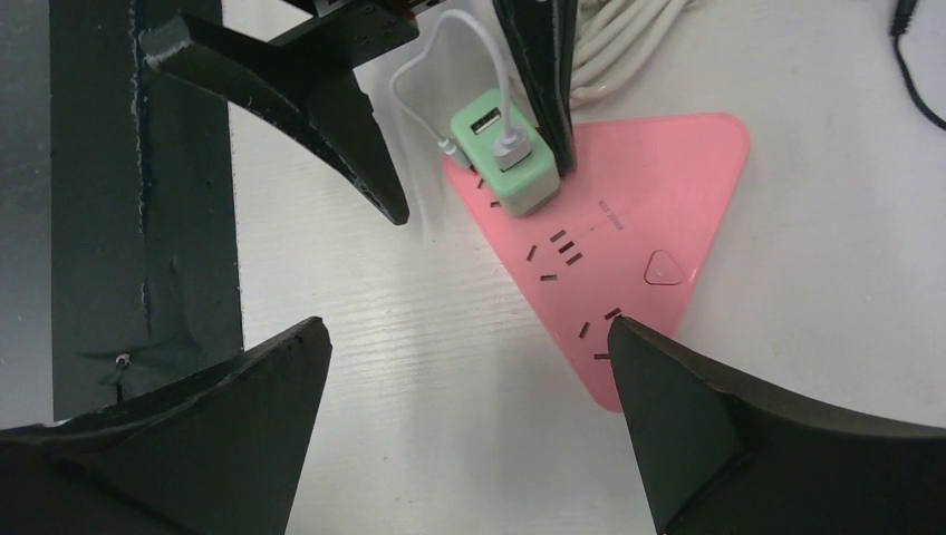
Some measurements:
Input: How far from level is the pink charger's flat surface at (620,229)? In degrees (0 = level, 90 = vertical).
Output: 12 deg
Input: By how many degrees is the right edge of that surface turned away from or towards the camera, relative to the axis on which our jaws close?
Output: 17 deg towards the camera
